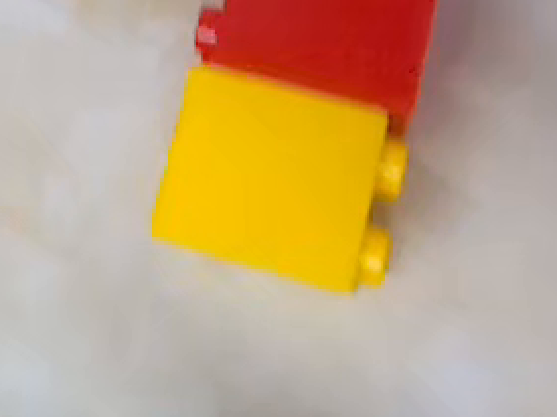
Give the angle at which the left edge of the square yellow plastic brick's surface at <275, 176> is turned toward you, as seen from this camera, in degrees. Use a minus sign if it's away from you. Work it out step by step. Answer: Normal (right, down, forward): x=-0.04, y=-0.10, z=-0.99
Result: -3
